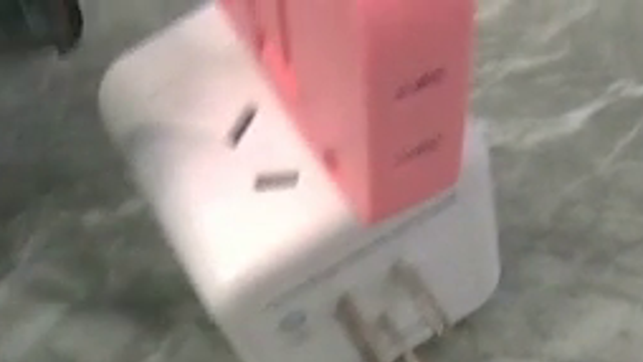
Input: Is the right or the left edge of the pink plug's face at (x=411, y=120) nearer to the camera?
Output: left
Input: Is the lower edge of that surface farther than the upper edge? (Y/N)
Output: Y
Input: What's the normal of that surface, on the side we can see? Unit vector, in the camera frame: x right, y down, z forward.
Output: (0.42, 0.71, -0.57)
